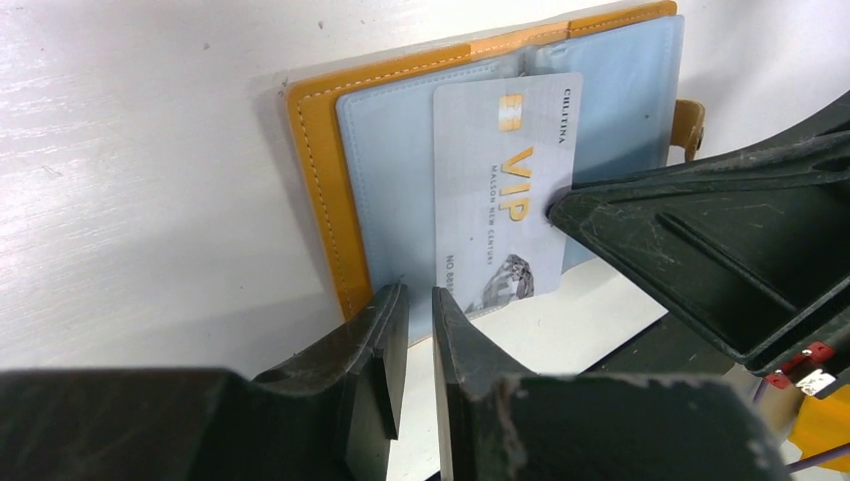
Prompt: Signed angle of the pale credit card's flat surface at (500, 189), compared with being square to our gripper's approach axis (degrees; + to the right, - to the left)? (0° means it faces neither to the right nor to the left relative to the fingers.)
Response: 26

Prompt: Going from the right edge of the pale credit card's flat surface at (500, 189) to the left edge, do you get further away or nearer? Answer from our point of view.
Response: nearer

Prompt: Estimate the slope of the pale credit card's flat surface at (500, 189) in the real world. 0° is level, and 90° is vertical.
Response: 8°

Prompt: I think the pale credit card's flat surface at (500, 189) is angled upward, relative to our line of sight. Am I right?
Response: nope

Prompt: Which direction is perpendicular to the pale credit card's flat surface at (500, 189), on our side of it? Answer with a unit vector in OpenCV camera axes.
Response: (0.39, 0.41, -0.83)

